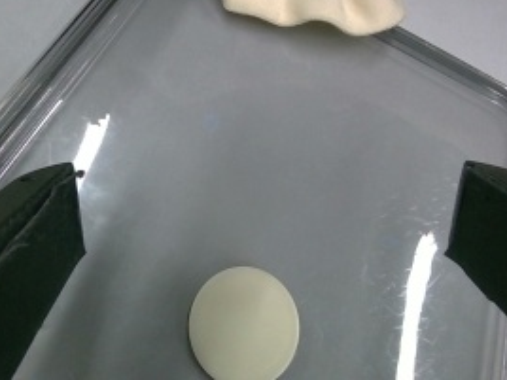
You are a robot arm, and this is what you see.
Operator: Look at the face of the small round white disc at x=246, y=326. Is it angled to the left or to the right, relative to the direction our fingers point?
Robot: to the right
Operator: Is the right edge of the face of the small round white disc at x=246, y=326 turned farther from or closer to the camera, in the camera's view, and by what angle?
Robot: 17 degrees farther from the camera
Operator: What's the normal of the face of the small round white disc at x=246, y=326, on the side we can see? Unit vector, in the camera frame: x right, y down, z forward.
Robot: x=0.31, y=-0.30, z=-0.90
